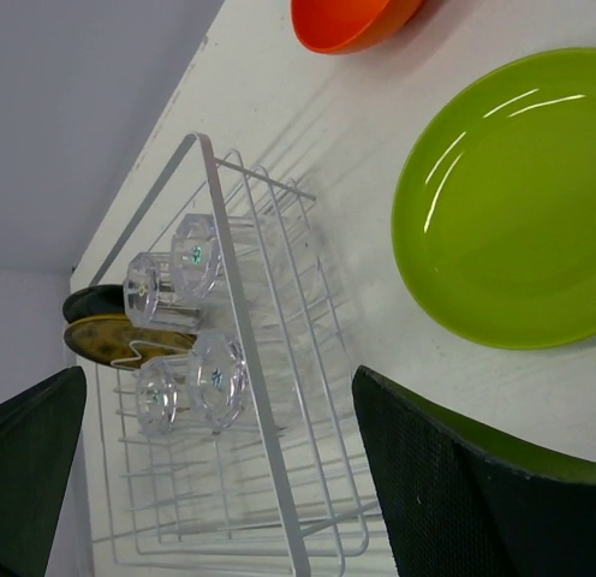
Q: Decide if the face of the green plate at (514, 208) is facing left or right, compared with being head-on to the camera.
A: left
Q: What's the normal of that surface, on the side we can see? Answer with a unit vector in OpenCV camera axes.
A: (-0.74, -0.06, -0.67)
